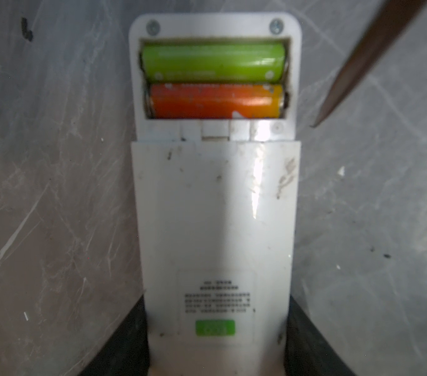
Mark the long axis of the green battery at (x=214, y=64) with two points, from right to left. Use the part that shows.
(x=285, y=63) and (x=142, y=65)
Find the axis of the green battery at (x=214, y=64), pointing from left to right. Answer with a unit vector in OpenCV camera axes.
x=1.00, y=-0.01, z=-0.02
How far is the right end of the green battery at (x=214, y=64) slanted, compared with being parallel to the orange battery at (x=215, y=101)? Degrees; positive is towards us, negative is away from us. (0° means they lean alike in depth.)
-2
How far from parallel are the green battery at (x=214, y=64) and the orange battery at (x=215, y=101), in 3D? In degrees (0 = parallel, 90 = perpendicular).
2 degrees.
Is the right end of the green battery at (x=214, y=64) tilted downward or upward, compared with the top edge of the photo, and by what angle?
Up by 1 degree.
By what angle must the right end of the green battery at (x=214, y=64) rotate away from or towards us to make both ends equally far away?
Turn it away from us by 1 degree.
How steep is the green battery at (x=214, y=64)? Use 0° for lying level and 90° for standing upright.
23 degrees.
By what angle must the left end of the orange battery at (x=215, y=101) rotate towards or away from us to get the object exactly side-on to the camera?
Turn it towards us by 2 degrees.
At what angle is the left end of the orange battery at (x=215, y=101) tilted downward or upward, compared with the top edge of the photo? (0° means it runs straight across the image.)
Up by 1 degree.
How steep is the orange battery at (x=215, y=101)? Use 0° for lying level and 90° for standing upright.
22 degrees.
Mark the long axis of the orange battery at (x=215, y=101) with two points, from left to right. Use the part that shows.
(x=146, y=100) and (x=284, y=103)
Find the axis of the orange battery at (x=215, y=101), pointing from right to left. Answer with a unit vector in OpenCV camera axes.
x=-1.00, y=-0.02, z=0.03
